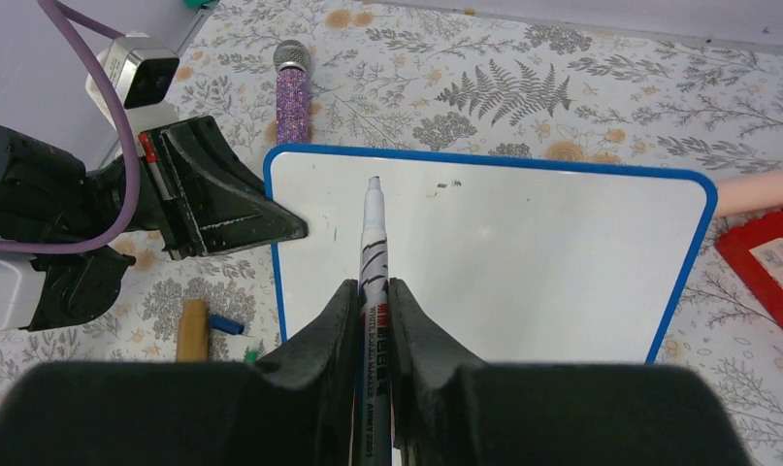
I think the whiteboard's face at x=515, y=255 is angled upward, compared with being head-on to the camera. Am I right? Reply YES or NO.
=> NO
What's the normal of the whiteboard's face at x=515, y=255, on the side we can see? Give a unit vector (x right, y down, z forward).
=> (-0.21, 0.40, -0.89)
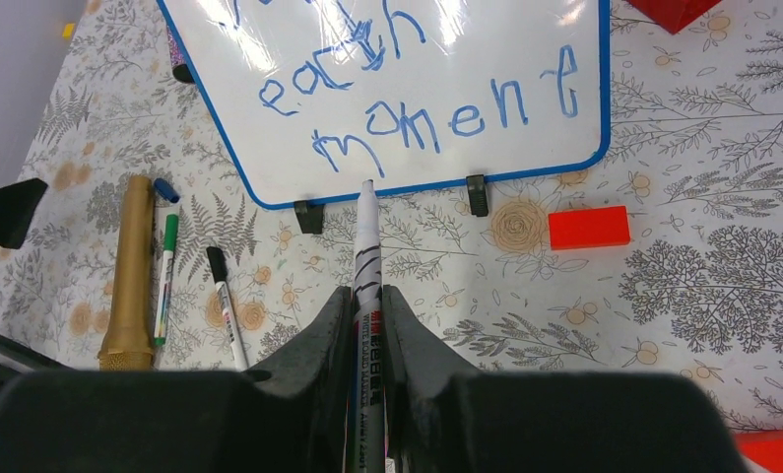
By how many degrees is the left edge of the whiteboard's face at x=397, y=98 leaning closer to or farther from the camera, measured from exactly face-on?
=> 14 degrees farther.
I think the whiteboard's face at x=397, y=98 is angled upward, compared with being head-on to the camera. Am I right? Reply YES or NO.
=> NO
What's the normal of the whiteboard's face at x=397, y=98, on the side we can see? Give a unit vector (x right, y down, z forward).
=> (-0.25, 0.56, -0.79)
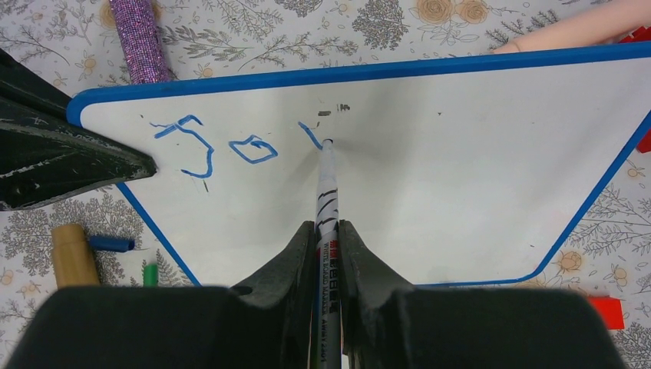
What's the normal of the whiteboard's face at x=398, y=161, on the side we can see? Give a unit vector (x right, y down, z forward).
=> (0.00, 0.71, -0.70)
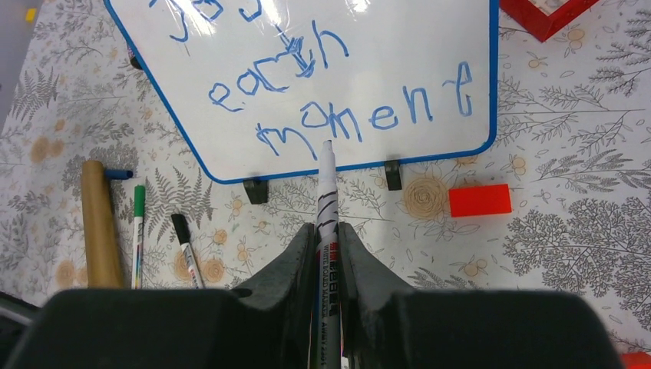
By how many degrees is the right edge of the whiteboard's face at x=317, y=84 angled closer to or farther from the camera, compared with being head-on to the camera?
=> 14 degrees closer.
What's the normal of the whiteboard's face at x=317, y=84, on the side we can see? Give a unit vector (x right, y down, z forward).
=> (-0.21, 0.62, -0.76)
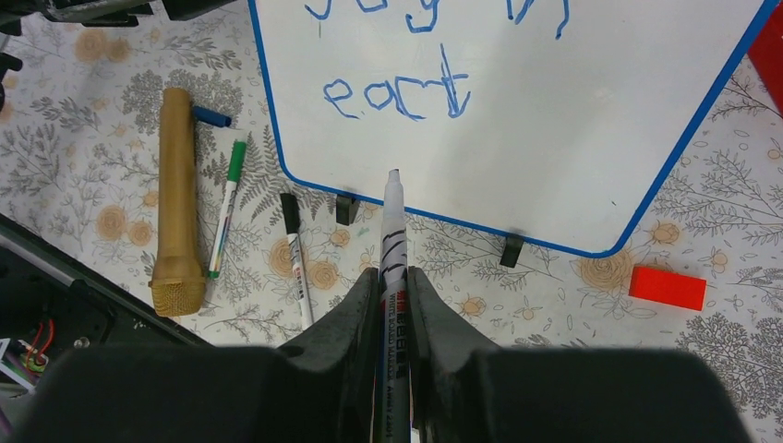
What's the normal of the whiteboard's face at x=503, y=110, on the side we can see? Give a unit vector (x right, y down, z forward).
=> (-0.33, 0.64, -0.69)
